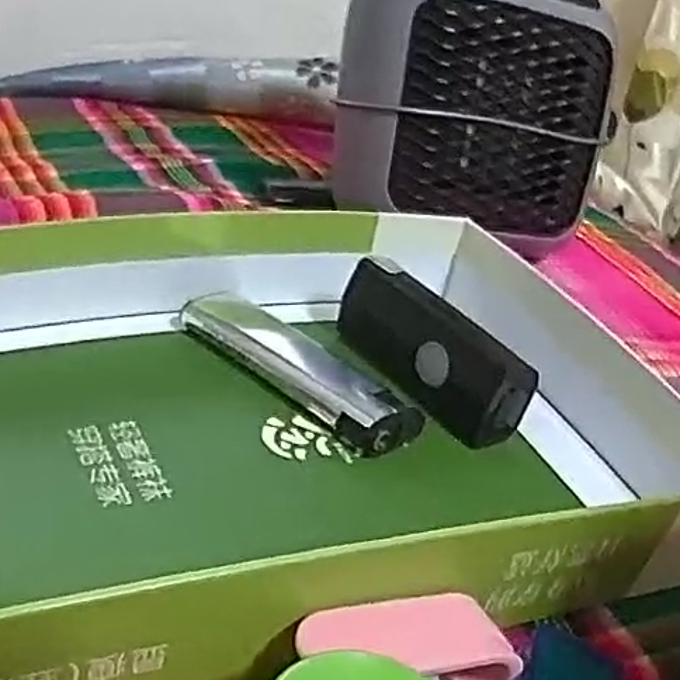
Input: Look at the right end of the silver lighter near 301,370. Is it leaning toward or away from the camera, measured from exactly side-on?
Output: Toward
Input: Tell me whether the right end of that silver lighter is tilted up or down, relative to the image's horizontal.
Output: Down
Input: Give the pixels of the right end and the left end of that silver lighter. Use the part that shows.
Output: 410,447 and 190,297
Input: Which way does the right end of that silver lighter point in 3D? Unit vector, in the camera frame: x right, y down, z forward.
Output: (0.71, 0.47, -0.52)
